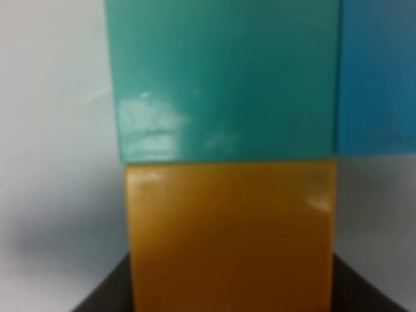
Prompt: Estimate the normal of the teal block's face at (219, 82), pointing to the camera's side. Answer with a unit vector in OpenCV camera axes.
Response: x=-0.04, y=0.21, z=-0.98

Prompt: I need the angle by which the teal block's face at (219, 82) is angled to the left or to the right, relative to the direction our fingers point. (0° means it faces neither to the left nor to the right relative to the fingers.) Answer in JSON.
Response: {"direction": "left", "degrees": 4}

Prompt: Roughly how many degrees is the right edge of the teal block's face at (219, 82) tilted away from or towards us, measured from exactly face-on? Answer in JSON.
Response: {"direction": "none", "degrees": 0}

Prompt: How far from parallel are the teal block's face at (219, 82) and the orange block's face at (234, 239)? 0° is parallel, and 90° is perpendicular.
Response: 2°.

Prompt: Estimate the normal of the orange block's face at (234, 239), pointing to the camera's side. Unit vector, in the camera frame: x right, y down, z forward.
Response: x=-0.02, y=0.20, z=-0.98

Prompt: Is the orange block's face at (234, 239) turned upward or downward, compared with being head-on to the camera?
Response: Down.

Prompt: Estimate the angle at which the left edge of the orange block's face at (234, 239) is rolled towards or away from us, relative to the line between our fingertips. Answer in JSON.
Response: {"direction": "away", "degrees": 3}

